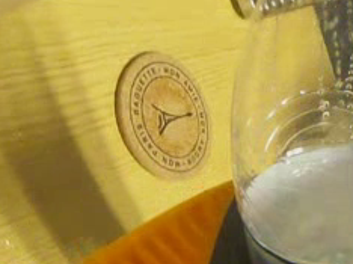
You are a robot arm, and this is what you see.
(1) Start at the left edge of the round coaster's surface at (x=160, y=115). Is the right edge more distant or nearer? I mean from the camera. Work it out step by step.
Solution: Normal (right, down, forward): [0.76, -0.22, -0.62]
Result: more distant
